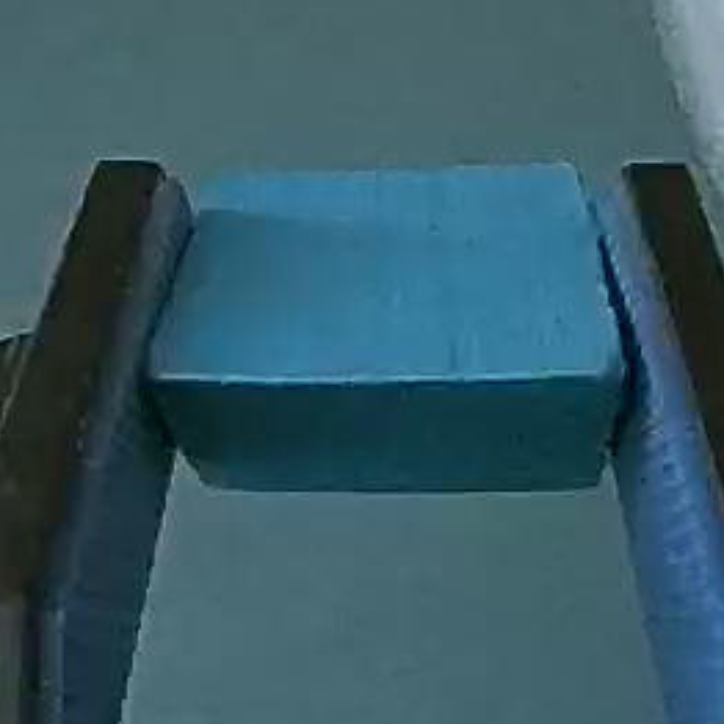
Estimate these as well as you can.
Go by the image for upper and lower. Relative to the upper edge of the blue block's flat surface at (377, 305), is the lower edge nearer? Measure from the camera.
yes

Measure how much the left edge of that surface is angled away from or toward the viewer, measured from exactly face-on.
away by 5°

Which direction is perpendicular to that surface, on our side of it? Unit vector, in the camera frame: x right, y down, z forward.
[-0.06, -0.72, -0.69]

